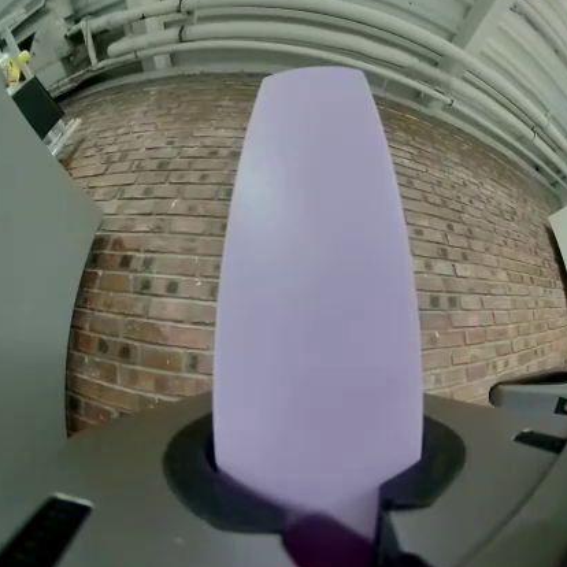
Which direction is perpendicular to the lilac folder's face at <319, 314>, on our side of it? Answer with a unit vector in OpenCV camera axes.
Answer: (-0.12, -0.22, -0.97)
